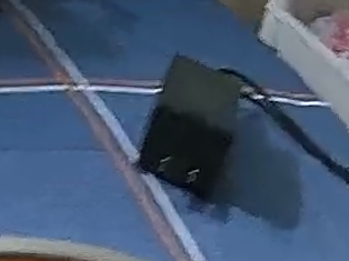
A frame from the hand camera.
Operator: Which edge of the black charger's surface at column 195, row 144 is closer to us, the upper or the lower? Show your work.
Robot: Normal (right, down, forward): x=-0.11, y=0.44, z=-0.89
Result: Upper
